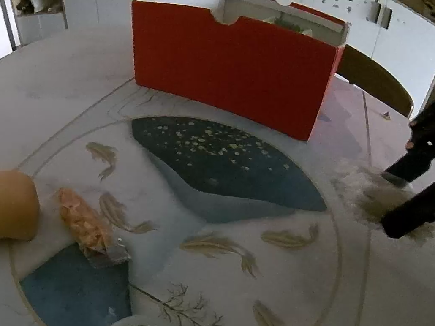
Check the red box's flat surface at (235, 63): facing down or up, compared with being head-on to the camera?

down

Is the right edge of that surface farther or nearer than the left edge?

nearer

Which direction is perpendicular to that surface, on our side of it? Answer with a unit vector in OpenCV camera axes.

x=-0.40, y=0.52, z=-0.76

